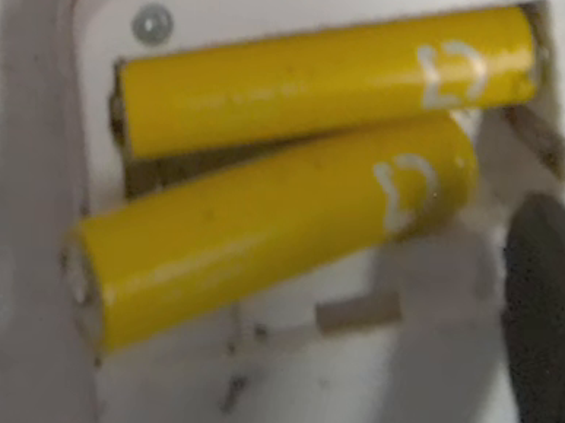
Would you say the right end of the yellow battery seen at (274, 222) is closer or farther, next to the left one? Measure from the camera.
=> Farther
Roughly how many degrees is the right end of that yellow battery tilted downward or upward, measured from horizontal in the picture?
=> Upward by 20°
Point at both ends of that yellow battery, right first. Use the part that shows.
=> (475, 149) and (72, 296)
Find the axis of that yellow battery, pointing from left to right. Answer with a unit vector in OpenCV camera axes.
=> [0.91, -0.31, 0.28]
